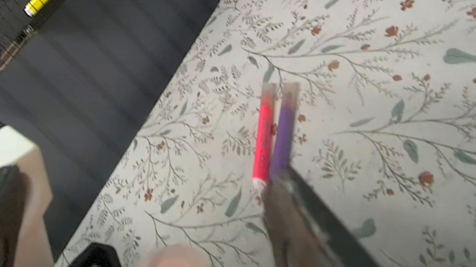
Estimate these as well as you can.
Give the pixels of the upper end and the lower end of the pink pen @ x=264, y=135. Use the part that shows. x=269, y=82 and x=259, y=191
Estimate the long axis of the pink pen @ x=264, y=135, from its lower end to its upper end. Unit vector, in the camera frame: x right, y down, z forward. x=0.16, y=-0.78, z=0.60
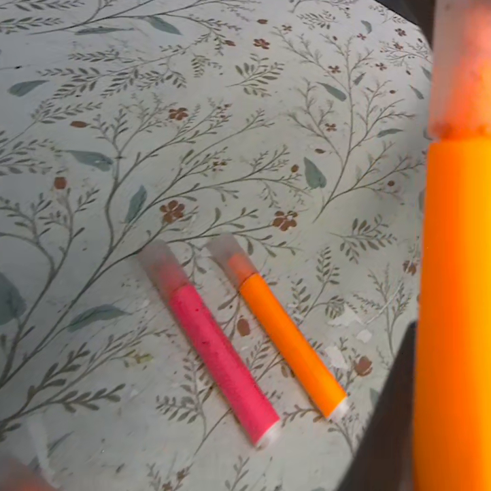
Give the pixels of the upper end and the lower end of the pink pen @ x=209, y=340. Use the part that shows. x=148, y=244 and x=272, y=440
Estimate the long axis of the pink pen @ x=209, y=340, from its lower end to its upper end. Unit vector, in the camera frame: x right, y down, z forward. x=-0.56, y=-0.73, z=0.39
